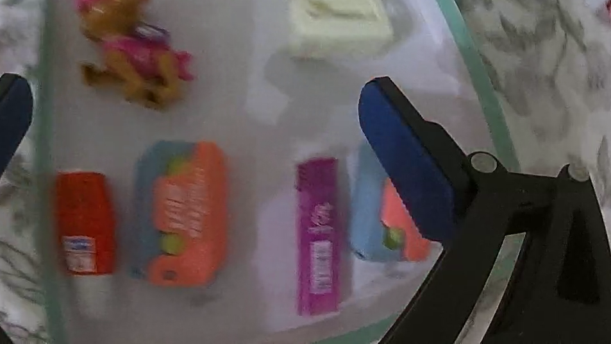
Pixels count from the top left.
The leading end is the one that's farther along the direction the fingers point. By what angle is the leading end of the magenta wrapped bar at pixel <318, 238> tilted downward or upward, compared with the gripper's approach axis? 37 degrees up.
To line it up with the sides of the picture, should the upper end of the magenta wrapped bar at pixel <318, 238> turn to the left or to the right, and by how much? Turn it 2 degrees left.
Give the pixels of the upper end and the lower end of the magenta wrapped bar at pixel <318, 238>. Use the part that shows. <319, 157> and <314, 318>
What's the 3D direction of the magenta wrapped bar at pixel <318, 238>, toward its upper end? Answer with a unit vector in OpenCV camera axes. (-0.03, -0.99, 0.13)
